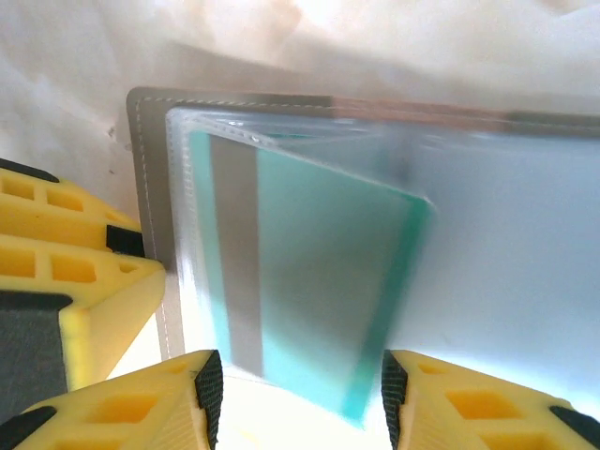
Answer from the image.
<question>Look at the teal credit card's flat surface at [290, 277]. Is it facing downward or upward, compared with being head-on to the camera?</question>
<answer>downward</answer>
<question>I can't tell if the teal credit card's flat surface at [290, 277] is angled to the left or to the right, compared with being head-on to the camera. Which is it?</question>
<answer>to the left</answer>
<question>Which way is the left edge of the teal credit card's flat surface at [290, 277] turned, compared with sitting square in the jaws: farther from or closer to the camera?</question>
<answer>farther from the camera</answer>
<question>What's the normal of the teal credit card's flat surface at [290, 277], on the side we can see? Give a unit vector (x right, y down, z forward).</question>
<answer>x=-0.33, y=0.30, z=-0.90</answer>
